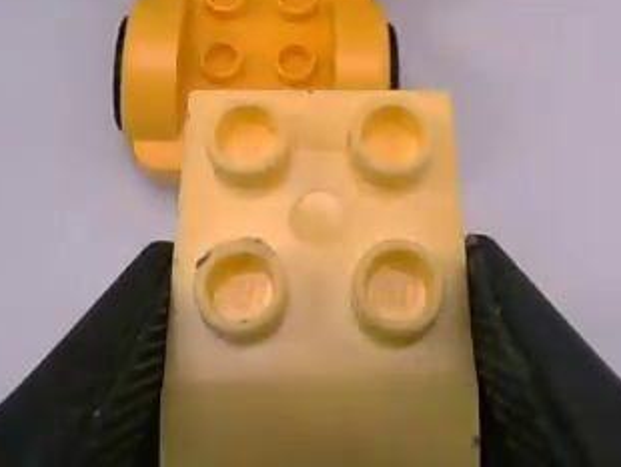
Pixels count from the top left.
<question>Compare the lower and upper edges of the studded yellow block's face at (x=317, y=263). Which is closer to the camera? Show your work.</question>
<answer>Normal (right, down, forward): x=0.04, y=-0.23, z=-0.97
Result: lower</answer>
